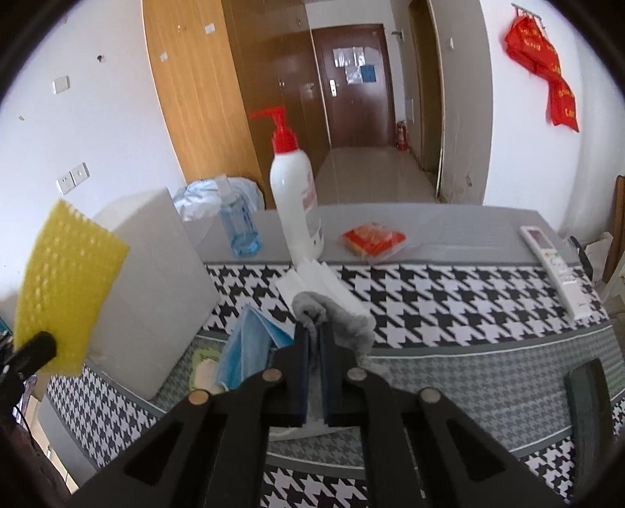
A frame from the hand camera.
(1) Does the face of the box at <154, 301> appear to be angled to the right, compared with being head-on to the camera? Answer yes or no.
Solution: Yes
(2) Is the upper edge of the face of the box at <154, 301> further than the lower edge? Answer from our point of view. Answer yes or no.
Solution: No
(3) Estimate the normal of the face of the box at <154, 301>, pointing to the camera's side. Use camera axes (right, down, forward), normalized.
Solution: (0.93, 0.11, -0.36)
